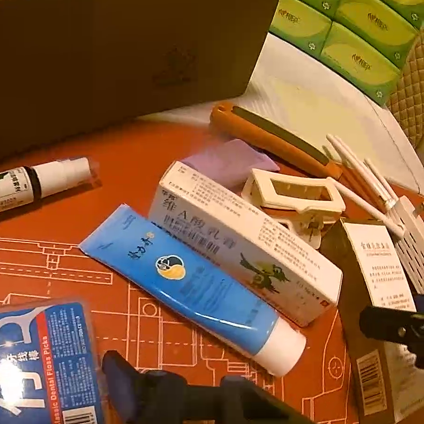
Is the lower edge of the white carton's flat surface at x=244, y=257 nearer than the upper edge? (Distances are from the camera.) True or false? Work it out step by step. Normal (right, down, forward): (-0.34, 0.60, -0.72)
Result: false
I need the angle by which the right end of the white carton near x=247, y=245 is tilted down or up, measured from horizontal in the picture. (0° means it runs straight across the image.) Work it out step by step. Ends: right x=332, y=310; left x=156, y=187
Result: down by 35 deg
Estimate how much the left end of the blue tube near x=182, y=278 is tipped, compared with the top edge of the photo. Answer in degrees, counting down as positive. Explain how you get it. Ends: left x=94, y=220; right x=267, y=340
Result: -35
